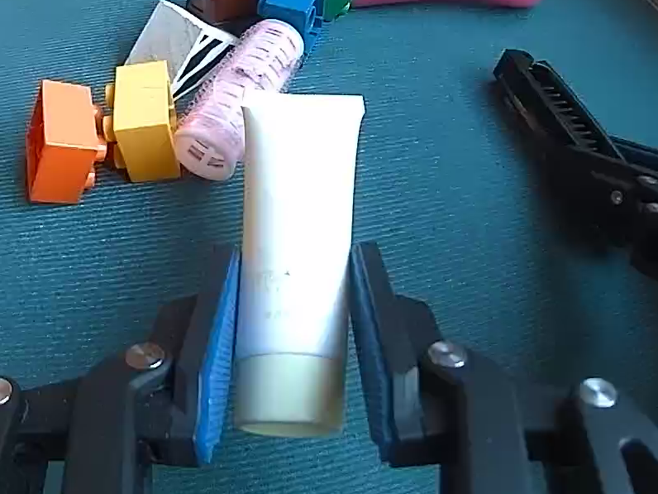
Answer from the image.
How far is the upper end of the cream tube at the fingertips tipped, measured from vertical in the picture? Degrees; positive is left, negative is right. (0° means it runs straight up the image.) -3
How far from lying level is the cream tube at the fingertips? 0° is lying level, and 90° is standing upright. 17°.
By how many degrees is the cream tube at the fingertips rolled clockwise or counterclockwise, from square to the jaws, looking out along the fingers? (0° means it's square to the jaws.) Clockwise by 4°.
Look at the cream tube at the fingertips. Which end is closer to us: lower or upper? The lower end.
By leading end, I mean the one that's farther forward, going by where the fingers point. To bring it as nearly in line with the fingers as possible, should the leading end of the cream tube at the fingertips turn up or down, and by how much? Turn it down by 50°.
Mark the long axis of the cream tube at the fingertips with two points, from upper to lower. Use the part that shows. (304, 93) and (284, 436)
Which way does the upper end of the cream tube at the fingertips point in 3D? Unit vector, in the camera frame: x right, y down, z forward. [0.04, -0.98, 0.21]
